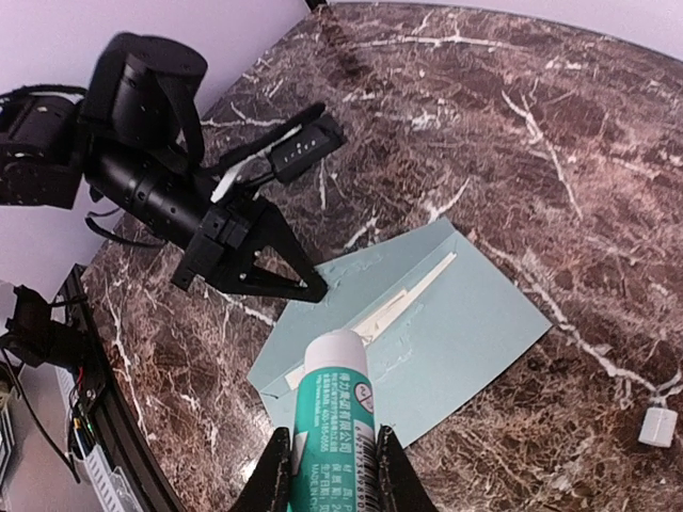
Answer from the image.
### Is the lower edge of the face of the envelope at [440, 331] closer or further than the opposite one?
closer

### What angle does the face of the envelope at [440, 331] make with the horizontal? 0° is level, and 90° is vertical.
1°

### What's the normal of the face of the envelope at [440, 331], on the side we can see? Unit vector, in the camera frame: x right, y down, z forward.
x=-0.38, y=-0.44, z=-0.82

